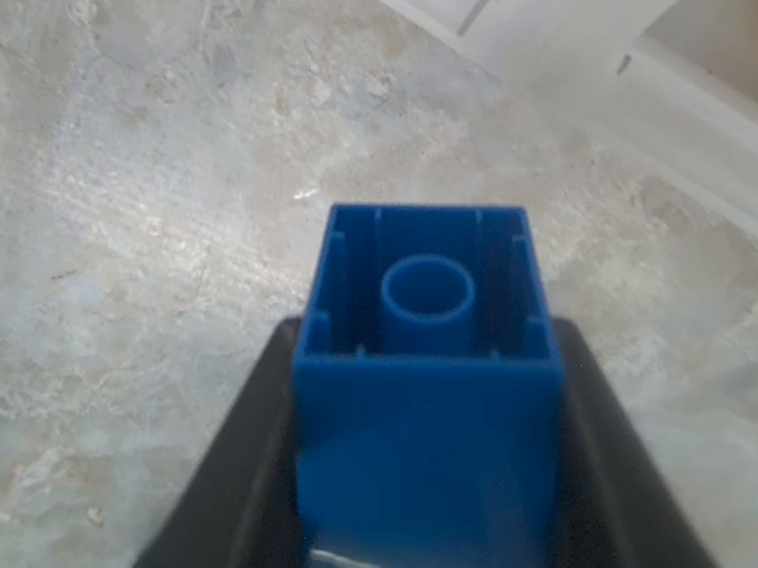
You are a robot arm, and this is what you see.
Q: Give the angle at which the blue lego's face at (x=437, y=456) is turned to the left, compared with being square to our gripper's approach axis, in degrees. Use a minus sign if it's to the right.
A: 1
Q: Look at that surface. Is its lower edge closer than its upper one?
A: no
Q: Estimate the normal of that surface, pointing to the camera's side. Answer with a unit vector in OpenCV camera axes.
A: x=-0.07, y=0.56, z=-0.82
